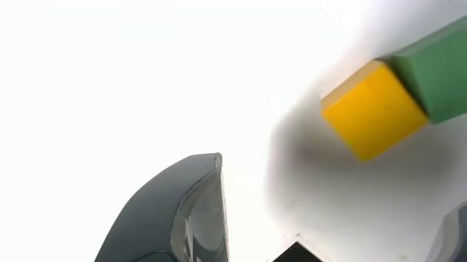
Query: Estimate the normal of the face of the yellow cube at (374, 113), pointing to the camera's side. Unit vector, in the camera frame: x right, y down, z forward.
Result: (-0.24, 0.23, -0.94)
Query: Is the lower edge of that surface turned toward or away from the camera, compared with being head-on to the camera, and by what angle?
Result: 11 degrees away from the camera
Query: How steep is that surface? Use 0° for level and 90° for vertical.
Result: 1 degree
